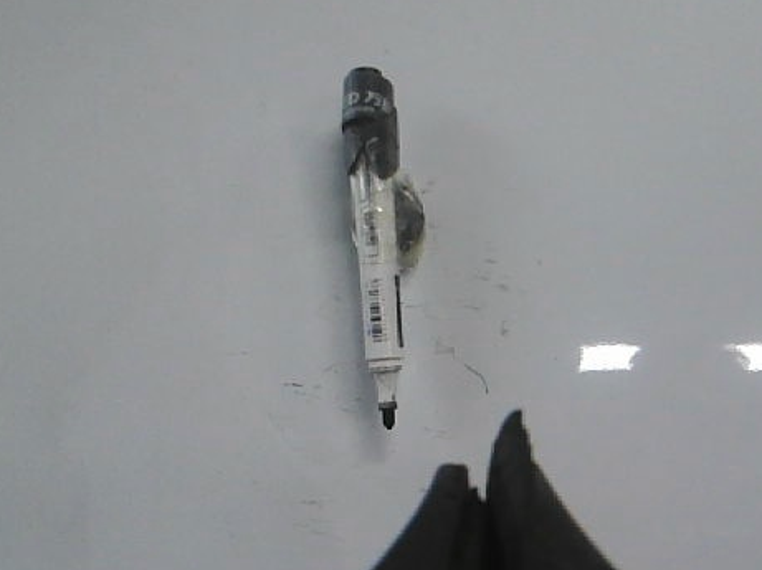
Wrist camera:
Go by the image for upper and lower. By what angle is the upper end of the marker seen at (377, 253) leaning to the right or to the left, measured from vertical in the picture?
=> 4 degrees to the left
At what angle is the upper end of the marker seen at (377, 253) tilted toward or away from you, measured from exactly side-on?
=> 9 degrees away from me
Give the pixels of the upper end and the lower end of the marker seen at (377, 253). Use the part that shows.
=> (364, 68) and (389, 428)
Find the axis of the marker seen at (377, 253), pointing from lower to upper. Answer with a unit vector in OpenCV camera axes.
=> x=-0.06, y=-0.99, z=0.11
